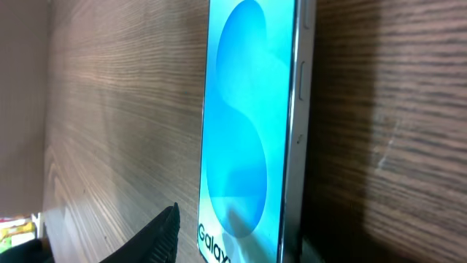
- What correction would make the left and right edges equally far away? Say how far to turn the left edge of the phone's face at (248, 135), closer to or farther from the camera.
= Turn it closer to the camera by 50°.
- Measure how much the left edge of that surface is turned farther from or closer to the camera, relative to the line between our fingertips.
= Farther from the camera by 54°.
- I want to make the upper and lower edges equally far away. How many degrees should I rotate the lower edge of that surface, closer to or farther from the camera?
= Turn it farther from the camera by 1°.
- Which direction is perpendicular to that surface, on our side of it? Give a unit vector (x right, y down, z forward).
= x=-0.81, y=-0.02, z=-0.59
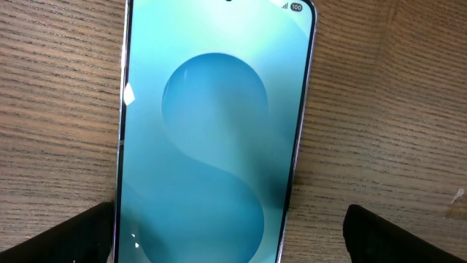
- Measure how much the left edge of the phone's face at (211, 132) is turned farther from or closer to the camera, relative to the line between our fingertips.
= Closer to the camera by 8°.
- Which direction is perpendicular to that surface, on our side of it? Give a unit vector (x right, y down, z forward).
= x=0.14, y=0.20, z=-0.97
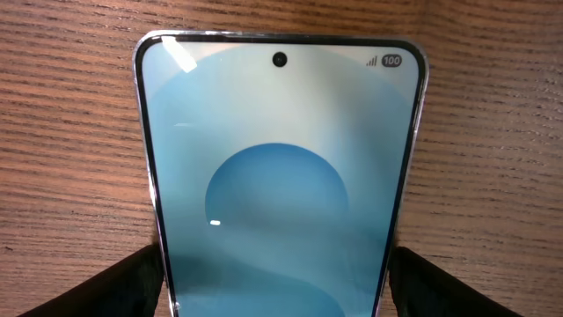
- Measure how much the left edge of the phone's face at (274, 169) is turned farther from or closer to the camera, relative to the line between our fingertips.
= Closer to the camera by 1°.
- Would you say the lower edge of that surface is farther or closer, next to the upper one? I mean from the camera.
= Farther.
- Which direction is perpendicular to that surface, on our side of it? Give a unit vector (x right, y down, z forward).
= x=0.02, y=0.35, z=-0.94
